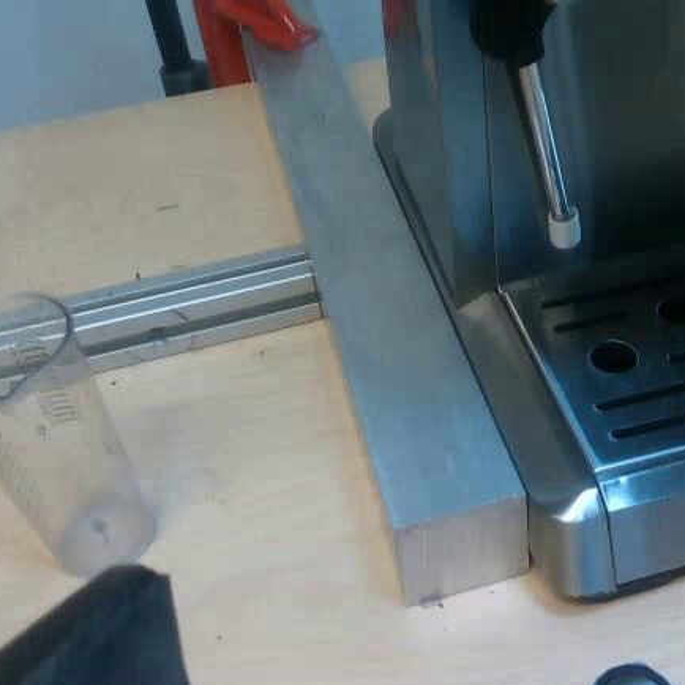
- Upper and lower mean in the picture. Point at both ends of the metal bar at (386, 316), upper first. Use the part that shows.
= (281, 23) and (483, 586)
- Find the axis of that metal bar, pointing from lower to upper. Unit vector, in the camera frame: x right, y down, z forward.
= (-0.19, -0.63, 0.75)
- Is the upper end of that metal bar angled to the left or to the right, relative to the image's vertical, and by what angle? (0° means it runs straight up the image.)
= 20° left
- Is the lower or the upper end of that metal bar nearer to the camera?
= Lower
